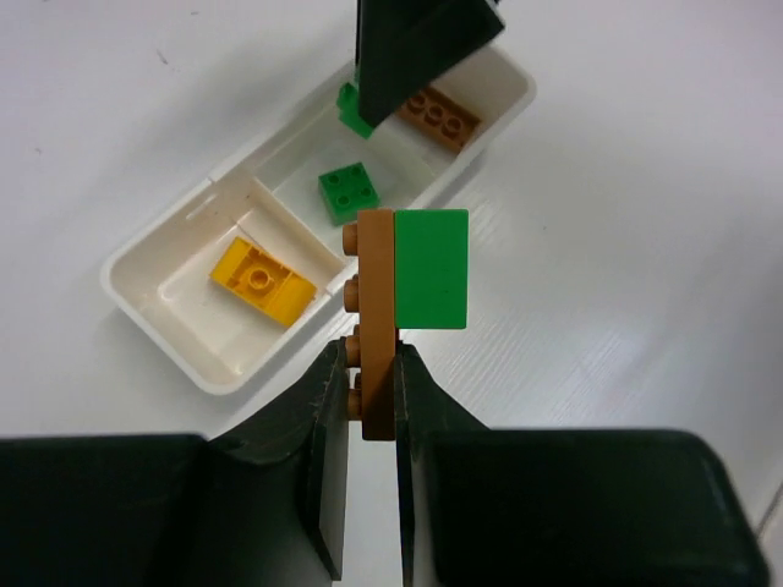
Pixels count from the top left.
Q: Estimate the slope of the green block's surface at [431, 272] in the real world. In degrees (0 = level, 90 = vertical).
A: 23°
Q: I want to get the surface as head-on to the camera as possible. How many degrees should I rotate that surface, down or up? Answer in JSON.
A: {"turn": "up", "degrees": 4}
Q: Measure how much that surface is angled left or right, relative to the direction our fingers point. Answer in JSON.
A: {"direction": "left", "degrees": 3}
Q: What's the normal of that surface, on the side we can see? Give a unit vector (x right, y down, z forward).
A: (-0.04, 0.12, -0.99)
